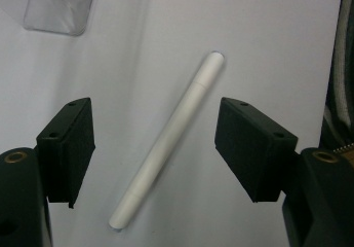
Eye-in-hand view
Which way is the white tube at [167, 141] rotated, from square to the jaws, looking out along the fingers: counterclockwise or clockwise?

Clockwise.

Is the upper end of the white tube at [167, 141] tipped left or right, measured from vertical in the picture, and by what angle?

Right by 31°.

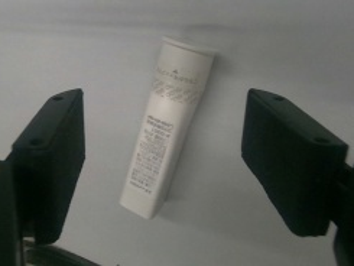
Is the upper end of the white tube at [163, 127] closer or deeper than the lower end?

Closer.

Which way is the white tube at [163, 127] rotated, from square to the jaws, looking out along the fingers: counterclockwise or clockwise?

Clockwise.

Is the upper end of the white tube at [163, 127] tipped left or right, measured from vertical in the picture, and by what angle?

Right by 16°.

